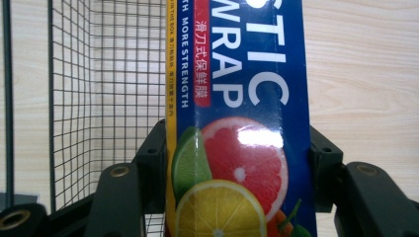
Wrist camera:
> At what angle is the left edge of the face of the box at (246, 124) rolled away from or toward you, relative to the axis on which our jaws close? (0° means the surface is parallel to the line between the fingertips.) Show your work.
Normal (right, down, forward): [0.11, -0.12, -0.99]
Line between the fingertips: [1.00, 0.00, 0.00]
Result: toward me by 7°
